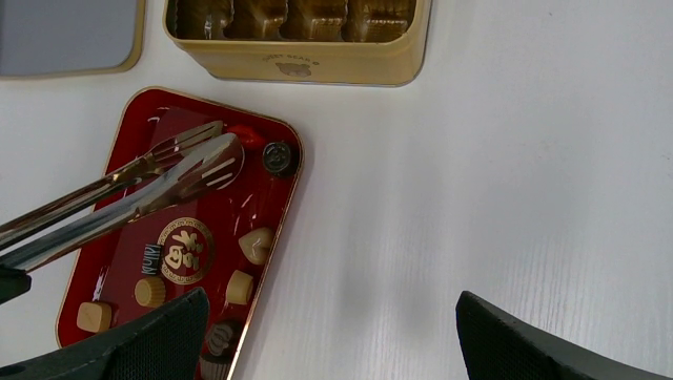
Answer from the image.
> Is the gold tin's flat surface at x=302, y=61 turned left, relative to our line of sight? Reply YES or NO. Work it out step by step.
Normal (right, down, forward): [-0.15, 0.97, -0.16]
Result: YES
